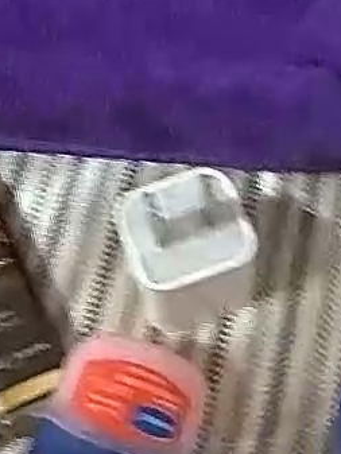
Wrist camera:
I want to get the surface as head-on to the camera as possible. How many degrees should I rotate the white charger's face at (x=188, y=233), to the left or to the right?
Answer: turn it right by 4 deg
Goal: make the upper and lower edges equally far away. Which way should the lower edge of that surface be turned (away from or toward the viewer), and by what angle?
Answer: turn it away from the viewer by 24 deg
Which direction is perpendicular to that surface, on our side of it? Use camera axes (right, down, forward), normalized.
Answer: [-0.08, -0.42, -0.91]
